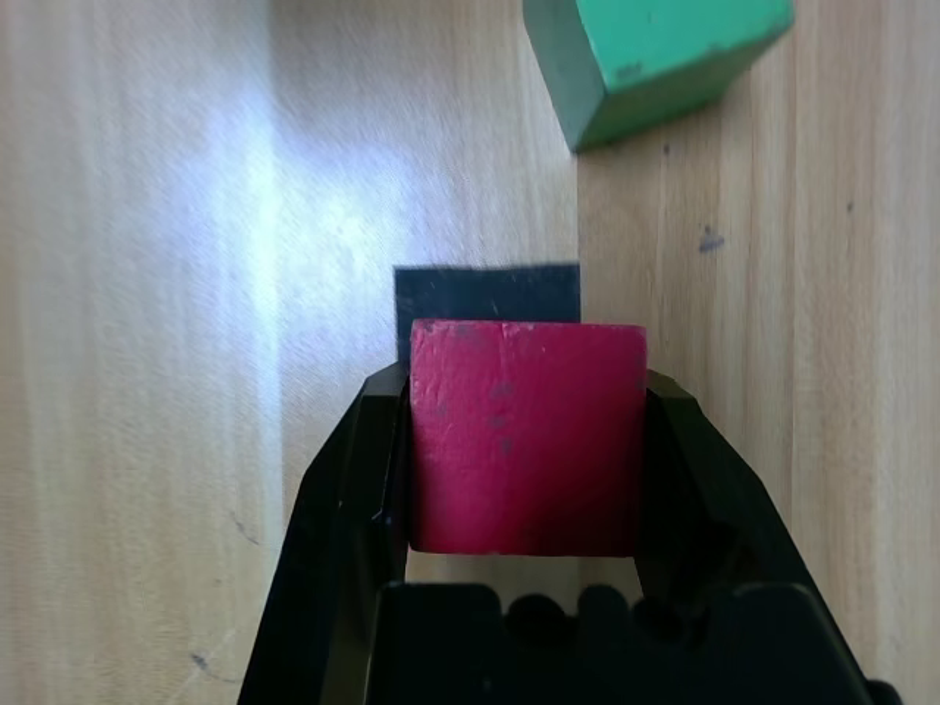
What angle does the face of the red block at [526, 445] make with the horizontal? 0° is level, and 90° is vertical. 4 degrees
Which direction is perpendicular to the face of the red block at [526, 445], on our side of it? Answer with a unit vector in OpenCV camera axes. x=0.07, y=-0.01, z=-1.00
